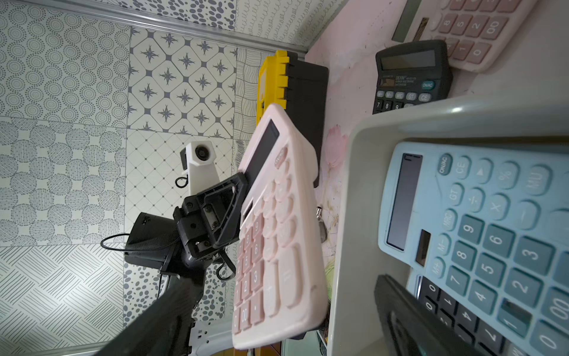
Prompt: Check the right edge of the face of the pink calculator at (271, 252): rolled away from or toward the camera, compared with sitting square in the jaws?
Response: toward

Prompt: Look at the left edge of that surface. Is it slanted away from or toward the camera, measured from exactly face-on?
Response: away

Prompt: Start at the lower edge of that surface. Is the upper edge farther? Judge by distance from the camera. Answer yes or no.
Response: yes

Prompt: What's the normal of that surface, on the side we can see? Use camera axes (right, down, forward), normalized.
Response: x=-0.88, y=-0.25, z=-0.40

